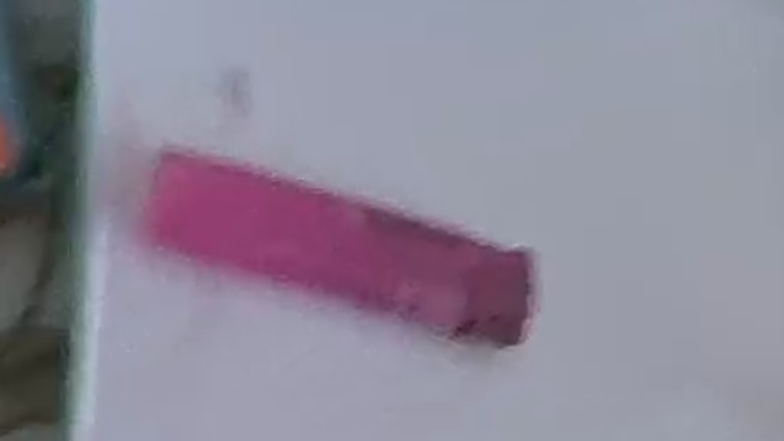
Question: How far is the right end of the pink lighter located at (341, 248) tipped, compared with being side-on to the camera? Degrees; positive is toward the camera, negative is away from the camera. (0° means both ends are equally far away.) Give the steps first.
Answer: Ends: right (530, 315); left (148, 184)
Axis, left to right (right, down, forward): (0.92, 0.30, 0.25)
Result: -12

